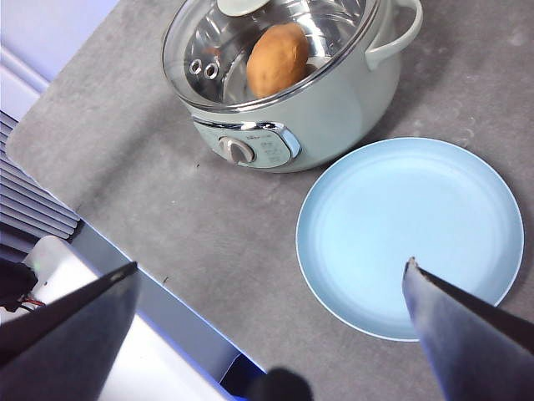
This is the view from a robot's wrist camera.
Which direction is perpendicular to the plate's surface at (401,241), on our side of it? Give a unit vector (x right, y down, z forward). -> x=-0.39, y=-0.41, z=-0.82
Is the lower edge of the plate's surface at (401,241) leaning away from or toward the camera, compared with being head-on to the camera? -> toward
